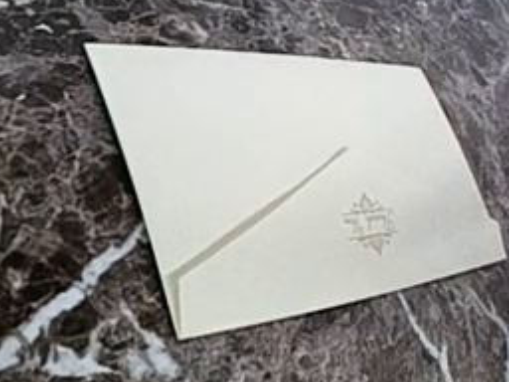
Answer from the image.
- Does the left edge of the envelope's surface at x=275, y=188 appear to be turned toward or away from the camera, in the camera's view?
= Toward.
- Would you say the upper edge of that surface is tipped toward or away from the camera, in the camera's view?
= Away.
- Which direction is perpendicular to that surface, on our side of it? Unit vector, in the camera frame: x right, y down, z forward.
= [0.60, -0.46, -0.66]
